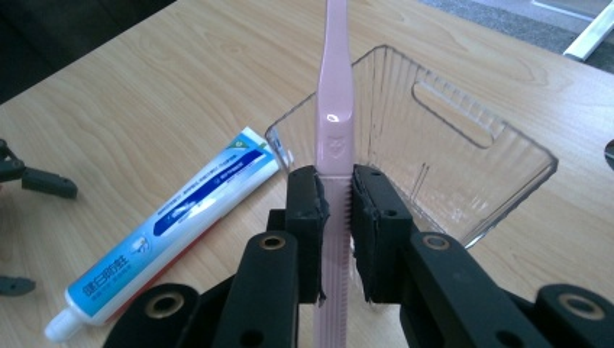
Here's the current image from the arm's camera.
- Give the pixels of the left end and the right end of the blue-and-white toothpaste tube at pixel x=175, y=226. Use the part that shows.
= x=50, y=339 and x=266, y=144
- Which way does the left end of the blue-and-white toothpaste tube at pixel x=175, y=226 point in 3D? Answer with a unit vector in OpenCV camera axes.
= [-0.64, 0.66, -0.40]
